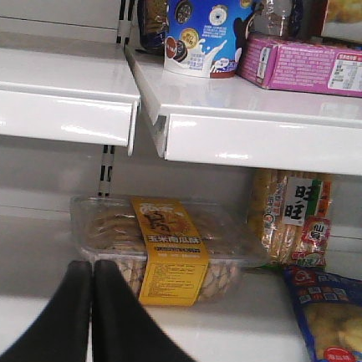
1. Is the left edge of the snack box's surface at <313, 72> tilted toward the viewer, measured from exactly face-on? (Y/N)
Y
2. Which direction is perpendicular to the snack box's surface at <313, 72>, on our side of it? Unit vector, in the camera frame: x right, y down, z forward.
x=0.15, y=0.38, z=-0.91
